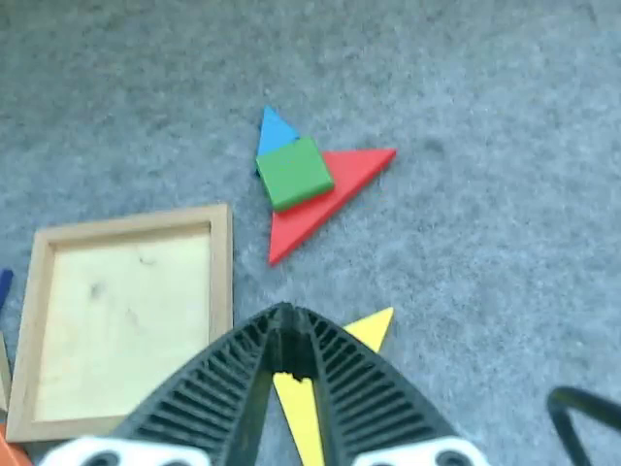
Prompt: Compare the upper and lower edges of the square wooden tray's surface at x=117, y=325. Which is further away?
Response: the upper edge

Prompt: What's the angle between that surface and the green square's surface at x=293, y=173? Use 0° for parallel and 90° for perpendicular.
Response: 3°

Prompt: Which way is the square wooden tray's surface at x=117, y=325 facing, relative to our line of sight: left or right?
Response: left

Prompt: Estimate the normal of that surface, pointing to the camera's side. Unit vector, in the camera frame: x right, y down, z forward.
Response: [-0.20, -0.31, -0.93]

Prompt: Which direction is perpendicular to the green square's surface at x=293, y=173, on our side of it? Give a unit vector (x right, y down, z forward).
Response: [-0.21, -0.36, -0.91]

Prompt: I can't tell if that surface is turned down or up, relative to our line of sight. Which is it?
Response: up

